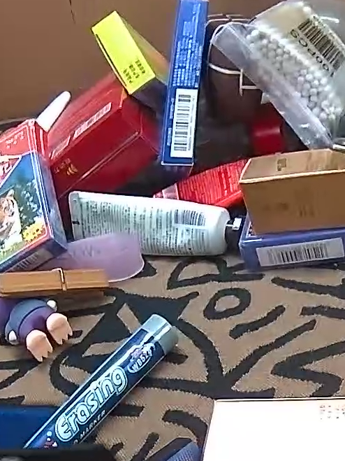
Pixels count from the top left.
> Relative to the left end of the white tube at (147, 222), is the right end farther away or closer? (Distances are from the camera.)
closer
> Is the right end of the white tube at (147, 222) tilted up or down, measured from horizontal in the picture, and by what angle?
down by 12°
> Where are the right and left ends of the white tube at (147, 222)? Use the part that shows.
(228, 239) and (66, 206)
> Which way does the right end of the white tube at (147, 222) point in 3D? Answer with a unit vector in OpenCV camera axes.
(0.86, 0.19, -0.48)
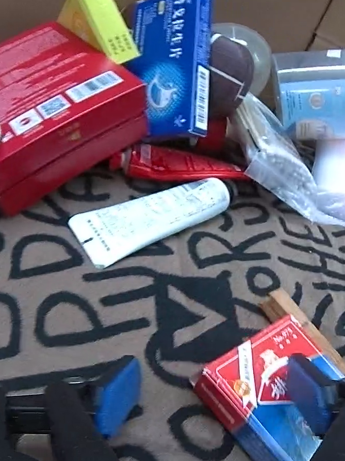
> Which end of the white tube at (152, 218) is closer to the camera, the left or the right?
left
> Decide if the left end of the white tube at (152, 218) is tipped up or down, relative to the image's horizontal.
down
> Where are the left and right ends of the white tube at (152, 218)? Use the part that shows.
(77, 249) and (228, 190)
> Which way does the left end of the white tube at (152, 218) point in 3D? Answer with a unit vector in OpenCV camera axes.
(-0.81, 0.34, -0.47)
